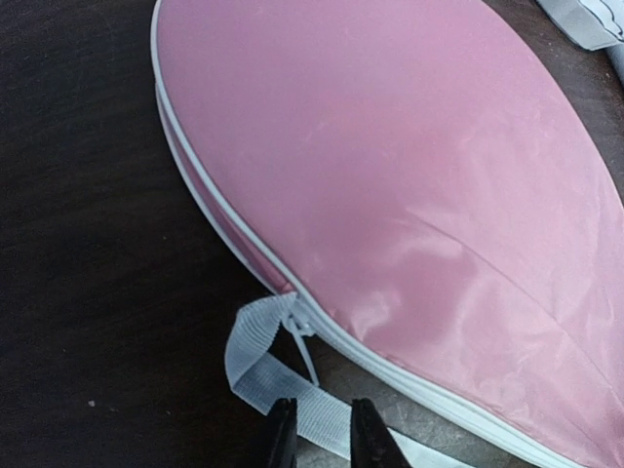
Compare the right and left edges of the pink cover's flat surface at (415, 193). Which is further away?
The right edge.
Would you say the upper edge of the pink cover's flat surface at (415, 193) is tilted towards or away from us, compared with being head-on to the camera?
Away from us.
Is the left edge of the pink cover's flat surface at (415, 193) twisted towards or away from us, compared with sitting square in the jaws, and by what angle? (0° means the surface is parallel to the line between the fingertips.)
16 degrees towards us.
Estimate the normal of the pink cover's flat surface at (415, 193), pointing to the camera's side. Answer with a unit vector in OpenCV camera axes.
x=0.24, y=-0.17, z=-0.95
